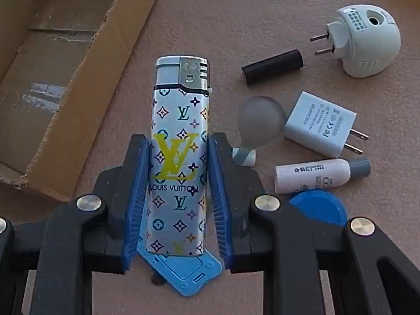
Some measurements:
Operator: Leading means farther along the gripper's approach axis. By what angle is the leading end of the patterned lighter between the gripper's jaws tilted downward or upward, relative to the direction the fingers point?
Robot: 53 degrees upward
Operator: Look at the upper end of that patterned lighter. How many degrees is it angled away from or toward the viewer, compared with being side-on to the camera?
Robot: 5 degrees away from the viewer
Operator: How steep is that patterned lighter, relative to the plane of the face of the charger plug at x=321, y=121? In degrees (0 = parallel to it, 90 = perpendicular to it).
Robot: 12 degrees
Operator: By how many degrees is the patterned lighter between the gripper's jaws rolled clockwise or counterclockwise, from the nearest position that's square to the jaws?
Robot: 3 degrees clockwise
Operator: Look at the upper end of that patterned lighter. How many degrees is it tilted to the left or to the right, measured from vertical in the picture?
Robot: 3 degrees to the right
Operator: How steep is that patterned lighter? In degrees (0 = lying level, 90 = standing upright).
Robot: 12 degrees
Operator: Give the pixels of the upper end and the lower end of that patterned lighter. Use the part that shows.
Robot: x=183, y=55 and x=174, y=255
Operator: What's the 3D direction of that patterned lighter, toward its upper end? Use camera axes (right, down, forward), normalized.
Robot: [0.02, -1.00, 0.08]
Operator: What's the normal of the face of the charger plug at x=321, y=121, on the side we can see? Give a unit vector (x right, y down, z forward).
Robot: [-0.15, -0.29, -0.94]
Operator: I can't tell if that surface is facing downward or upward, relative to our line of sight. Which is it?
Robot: upward
